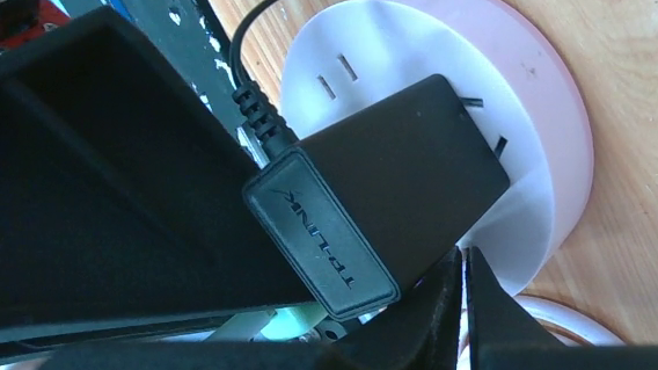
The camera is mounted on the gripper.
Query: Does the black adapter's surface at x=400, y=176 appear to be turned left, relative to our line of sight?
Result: No.
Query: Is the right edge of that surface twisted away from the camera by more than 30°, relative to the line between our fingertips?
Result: Yes.
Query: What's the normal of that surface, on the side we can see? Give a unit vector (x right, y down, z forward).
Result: (0.44, -0.36, -0.82)
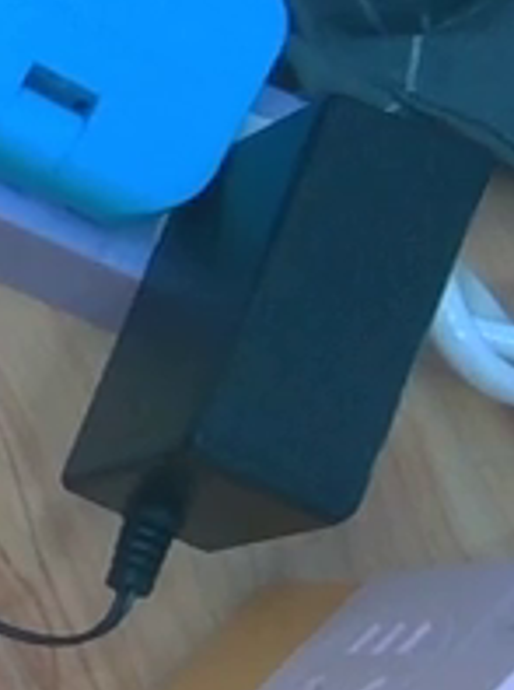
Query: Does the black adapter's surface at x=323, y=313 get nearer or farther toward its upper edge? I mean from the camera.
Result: Farther.
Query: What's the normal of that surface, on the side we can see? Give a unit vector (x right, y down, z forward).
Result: (0.48, -0.18, -0.86)
